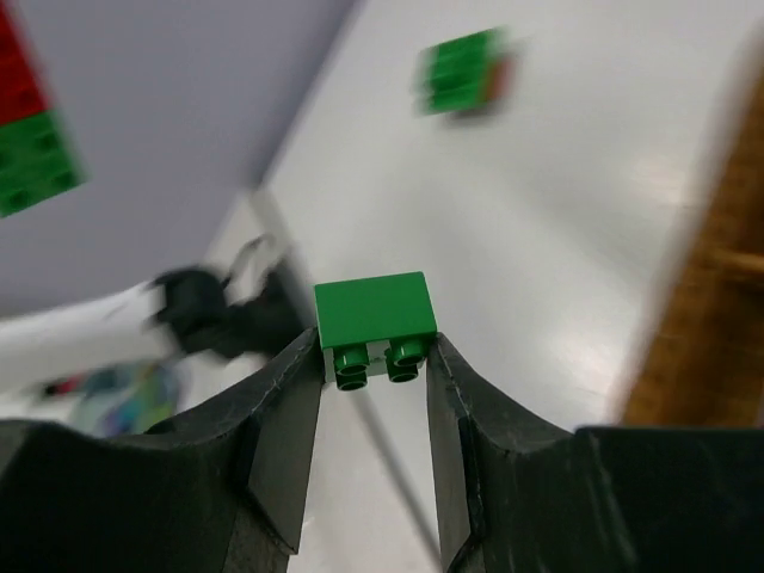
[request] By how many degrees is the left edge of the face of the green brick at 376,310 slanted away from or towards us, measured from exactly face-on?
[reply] Towards us by 1°
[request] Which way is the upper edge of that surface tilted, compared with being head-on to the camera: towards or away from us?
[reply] Away from us
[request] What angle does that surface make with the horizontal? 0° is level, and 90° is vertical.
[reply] 51°
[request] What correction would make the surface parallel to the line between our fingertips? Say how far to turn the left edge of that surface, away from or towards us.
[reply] Turn it away from us by 3°
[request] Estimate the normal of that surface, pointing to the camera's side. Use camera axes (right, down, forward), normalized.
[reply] (0.02, -0.51, -0.86)
